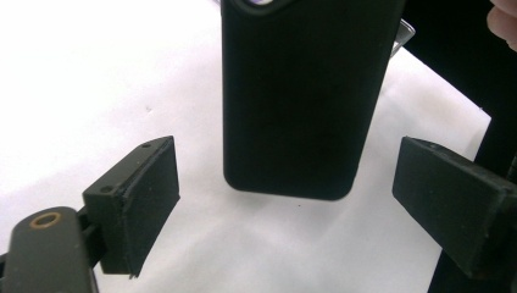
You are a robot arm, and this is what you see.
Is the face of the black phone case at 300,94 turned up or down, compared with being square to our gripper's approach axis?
Down.
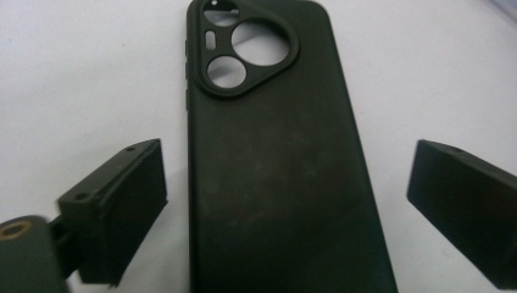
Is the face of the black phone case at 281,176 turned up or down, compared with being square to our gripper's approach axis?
Up.
